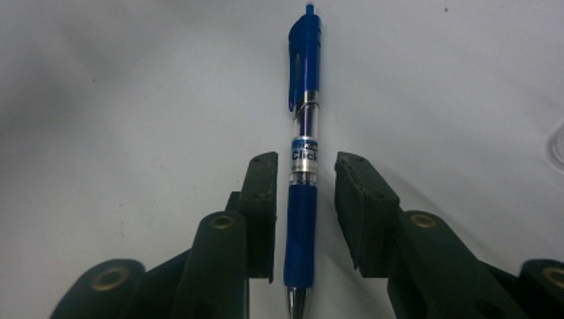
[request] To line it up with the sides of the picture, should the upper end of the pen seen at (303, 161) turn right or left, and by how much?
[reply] turn it 1 degree left
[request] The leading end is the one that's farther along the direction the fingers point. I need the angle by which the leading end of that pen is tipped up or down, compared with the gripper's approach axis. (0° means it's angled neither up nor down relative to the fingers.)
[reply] 56 degrees up
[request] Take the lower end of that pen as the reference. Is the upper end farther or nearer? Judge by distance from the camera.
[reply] farther
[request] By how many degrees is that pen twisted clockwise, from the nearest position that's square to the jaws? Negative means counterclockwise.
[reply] 3
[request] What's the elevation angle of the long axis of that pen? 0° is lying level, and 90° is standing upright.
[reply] 0 degrees
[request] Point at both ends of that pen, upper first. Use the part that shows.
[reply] (306, 4) and (299, 318)
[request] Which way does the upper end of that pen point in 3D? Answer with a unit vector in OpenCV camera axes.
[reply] x=0.04, y=-0.96, z=0.28
